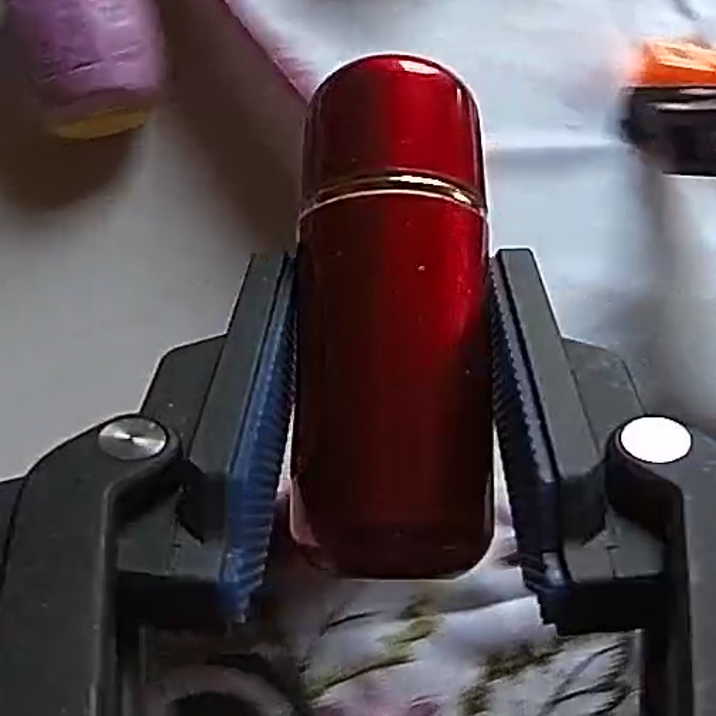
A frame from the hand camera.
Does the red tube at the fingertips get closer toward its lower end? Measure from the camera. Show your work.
Ends: lower (398, 577); upper (385, 55)
Axis, upper to lower (right, down, forward): [0.00, 0.96, -0.28]
Result: Yes.
